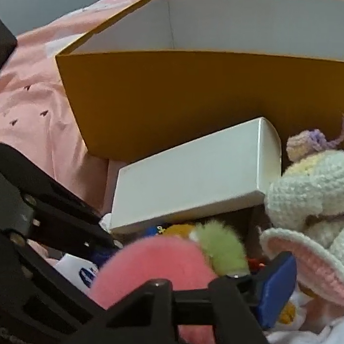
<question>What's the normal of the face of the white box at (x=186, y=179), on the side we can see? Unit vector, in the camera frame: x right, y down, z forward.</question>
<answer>(-0.69, -0.41, -0.60)</answer>
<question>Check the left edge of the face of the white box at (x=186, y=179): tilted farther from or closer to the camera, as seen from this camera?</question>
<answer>farther from the camera</answer>
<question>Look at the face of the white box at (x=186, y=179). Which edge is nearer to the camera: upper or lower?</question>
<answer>the lower edge</answer>
